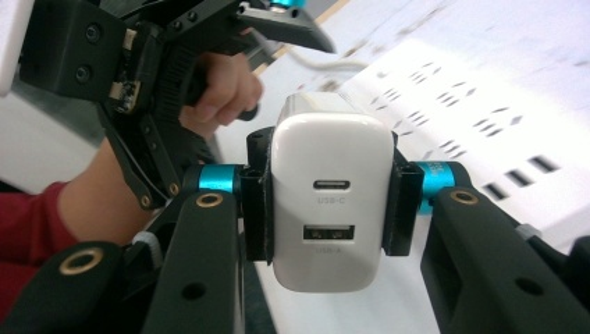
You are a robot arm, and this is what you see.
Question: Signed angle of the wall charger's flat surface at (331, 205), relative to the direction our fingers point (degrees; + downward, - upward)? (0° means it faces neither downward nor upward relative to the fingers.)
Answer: -1

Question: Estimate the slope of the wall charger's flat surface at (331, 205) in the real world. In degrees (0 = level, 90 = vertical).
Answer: 64°

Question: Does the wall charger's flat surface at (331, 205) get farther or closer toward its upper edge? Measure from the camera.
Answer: Closer

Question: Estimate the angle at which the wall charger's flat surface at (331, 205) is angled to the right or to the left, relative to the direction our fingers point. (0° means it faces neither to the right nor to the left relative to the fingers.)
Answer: Left by 1°

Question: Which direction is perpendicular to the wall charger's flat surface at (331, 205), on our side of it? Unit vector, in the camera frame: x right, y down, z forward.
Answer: [-0.01, 0.29, -0.96]

